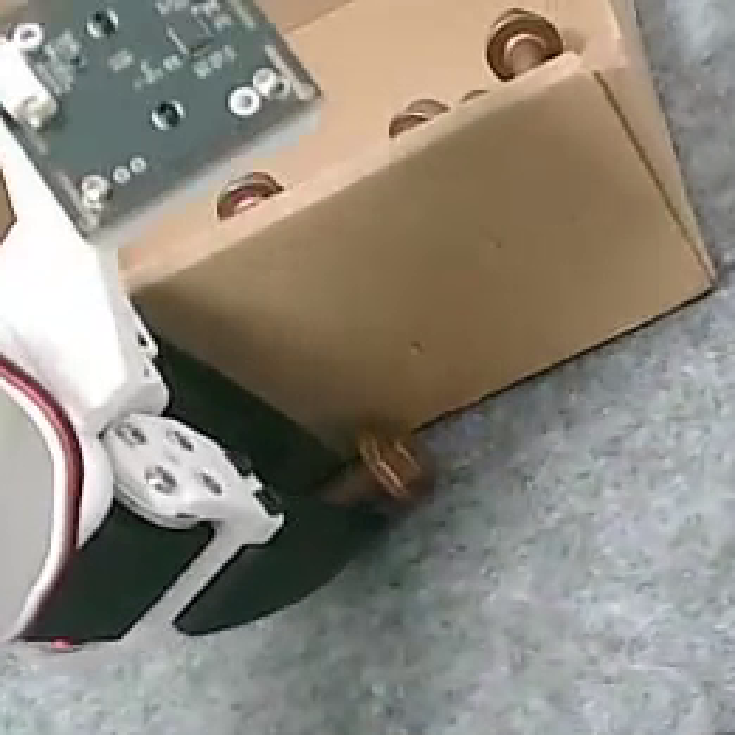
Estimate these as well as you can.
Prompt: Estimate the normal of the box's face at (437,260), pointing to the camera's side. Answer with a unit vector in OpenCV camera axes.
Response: [0.06, 0.71, -0.70]

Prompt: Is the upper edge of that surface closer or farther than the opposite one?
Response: Closer

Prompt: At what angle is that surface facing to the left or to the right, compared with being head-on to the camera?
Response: Right by 6°

